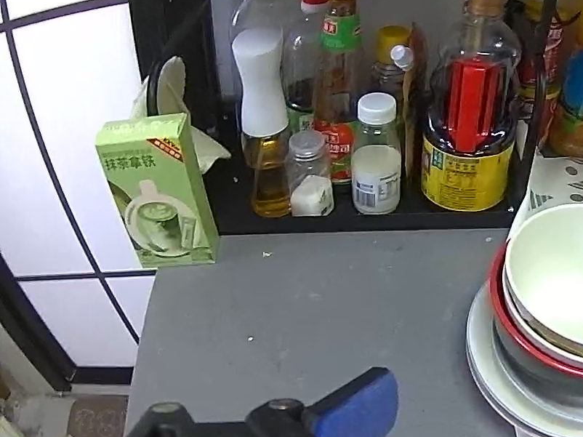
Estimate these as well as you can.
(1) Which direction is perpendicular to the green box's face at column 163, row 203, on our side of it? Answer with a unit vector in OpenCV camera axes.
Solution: [-0.06, 0.68, -0.73]
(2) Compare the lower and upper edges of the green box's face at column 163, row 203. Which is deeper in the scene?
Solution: lower
